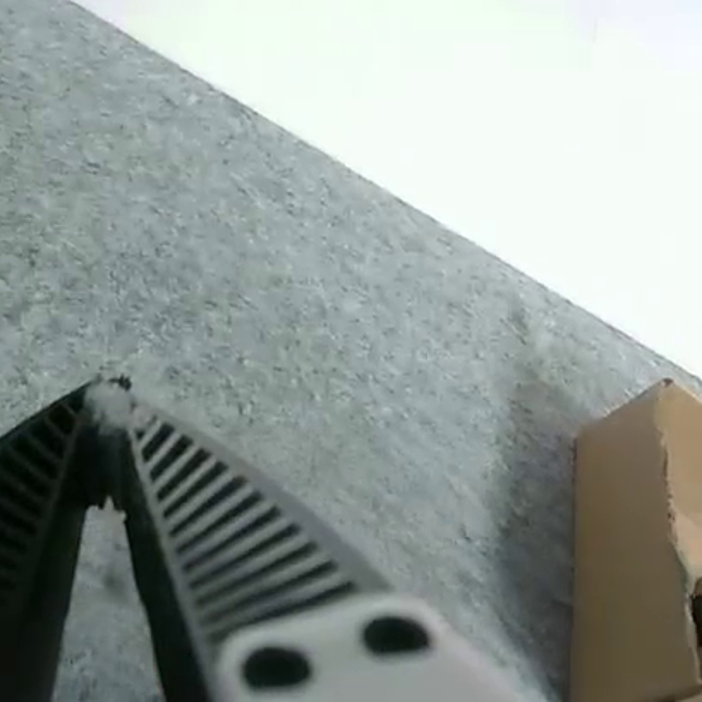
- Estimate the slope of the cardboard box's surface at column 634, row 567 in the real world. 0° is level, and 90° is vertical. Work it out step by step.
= Normal (right, down, forward): [-0.80, -0.57, -0.17]
Up: [0.56, -0.58, -0.58]
Result: 89°.
